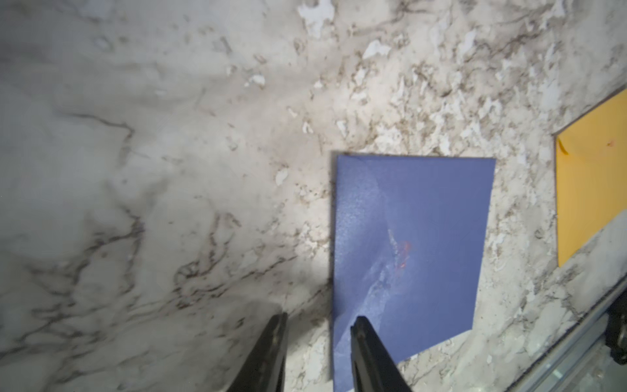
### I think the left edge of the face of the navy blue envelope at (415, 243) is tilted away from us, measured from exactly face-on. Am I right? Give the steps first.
Normal (right, down, forward): (0.37, 0.15, -0.92)
Result: no

